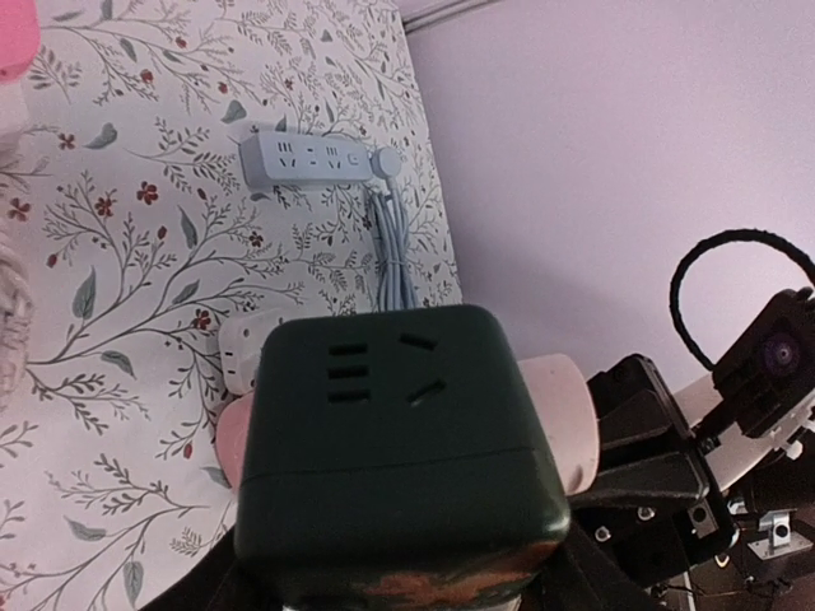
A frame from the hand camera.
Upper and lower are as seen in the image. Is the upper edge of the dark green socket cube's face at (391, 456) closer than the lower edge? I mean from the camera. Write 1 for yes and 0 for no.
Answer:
0
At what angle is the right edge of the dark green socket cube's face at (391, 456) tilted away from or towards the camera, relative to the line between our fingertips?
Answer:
2° towards.
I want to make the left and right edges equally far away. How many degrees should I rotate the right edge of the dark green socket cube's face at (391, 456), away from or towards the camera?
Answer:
Turn it 4° away from the camera.
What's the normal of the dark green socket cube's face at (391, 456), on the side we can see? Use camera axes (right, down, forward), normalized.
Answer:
(-0.03, -0.77, -0.64)
